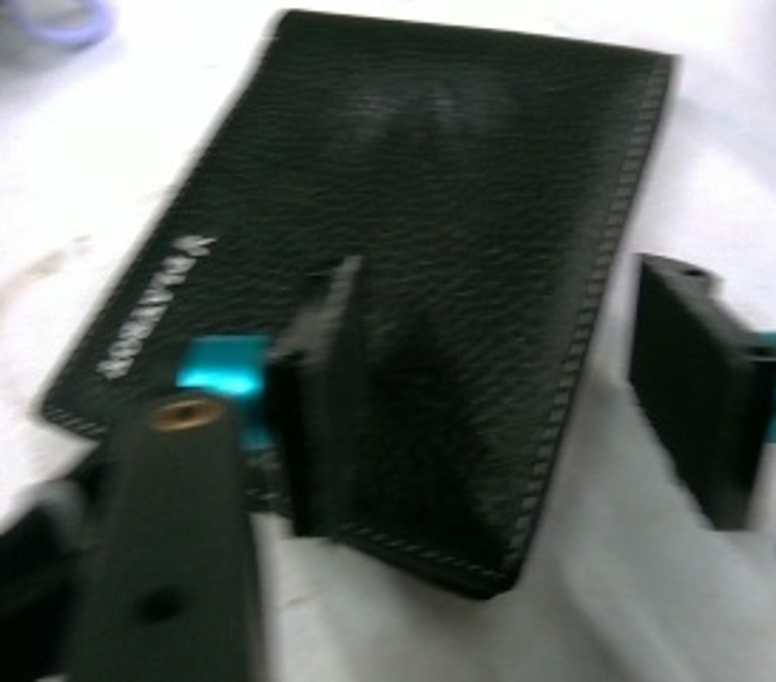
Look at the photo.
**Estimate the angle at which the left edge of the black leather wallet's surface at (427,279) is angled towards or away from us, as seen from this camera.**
away by 15 degrees

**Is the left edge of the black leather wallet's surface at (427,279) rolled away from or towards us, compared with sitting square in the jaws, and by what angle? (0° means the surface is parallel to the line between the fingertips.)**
away by 11 degrees

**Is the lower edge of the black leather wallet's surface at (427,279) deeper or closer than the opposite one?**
closer

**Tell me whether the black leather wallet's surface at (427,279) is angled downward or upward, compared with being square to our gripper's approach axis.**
up

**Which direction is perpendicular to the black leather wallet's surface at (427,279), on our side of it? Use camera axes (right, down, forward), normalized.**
(-0.28, -0.44, -0.86)

